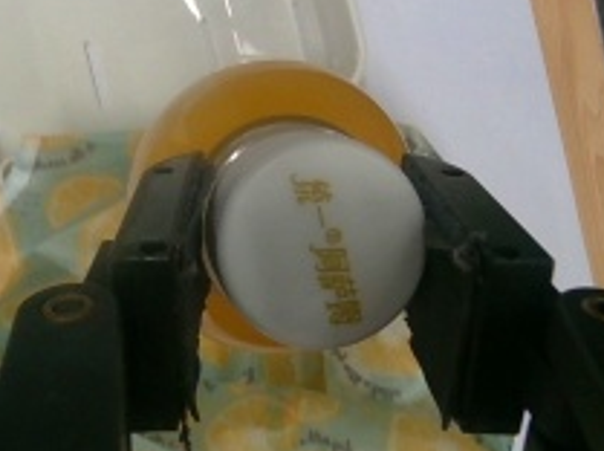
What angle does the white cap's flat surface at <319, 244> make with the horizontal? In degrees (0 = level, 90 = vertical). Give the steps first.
Normal (right, down, forward): [0.15, 0.11, -0.98]
Up: [0.38, 0.08, -0.92]
Result: 14°.
